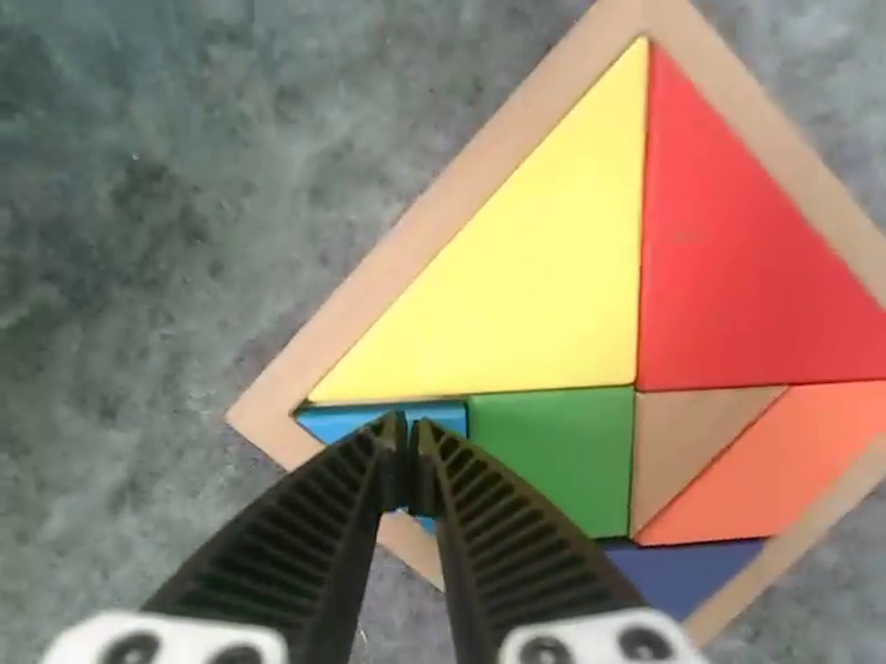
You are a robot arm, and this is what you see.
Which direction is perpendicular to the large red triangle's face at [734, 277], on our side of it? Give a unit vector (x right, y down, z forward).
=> (0.10, 0.20, -0.98)
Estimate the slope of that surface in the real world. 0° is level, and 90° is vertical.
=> 1 degree
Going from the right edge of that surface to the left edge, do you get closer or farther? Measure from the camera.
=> closer
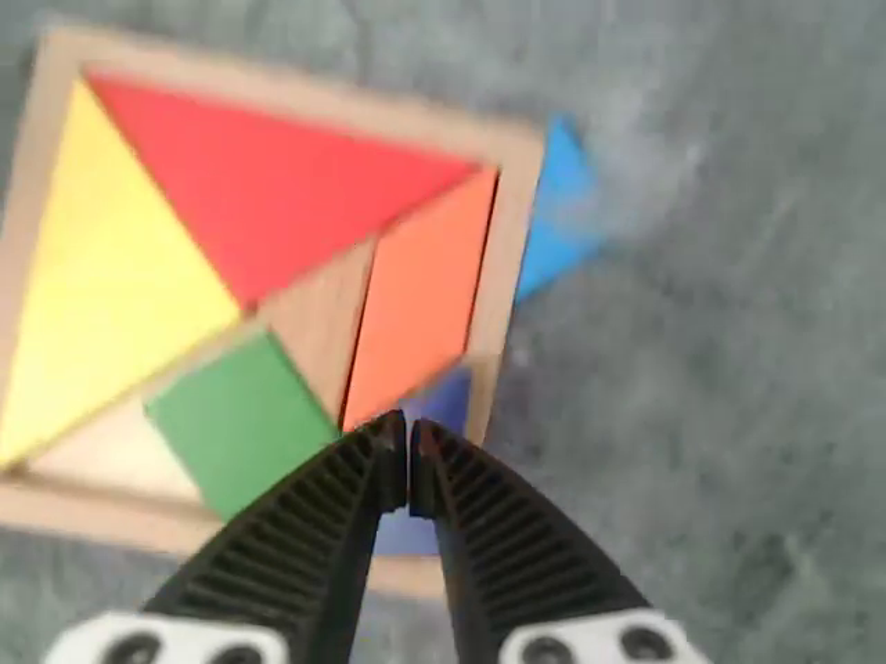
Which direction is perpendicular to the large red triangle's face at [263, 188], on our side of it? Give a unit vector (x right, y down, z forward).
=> (0.06, 0.01, -1.00)
